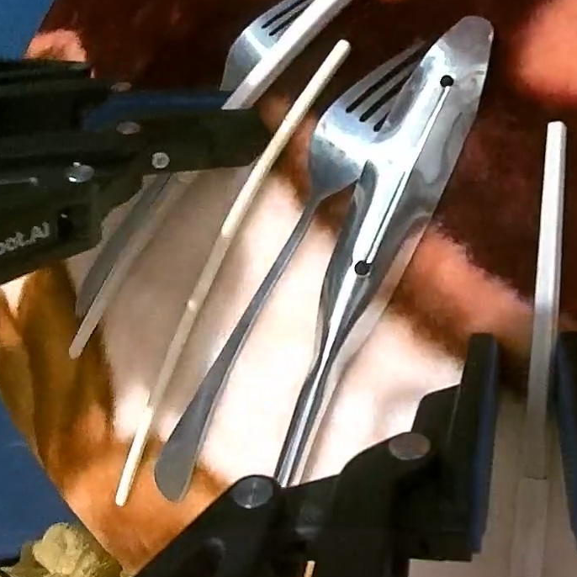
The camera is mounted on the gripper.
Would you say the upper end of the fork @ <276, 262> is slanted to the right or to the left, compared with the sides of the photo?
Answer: right
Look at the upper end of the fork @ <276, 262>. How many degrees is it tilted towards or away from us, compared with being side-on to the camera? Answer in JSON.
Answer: {"direction": "towards", "degrees": 22}
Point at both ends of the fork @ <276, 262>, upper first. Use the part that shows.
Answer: <416, 40> and <168, 498>
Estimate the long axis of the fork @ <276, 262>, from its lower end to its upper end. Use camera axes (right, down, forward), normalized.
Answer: [0.48, -0.82, -0.32]
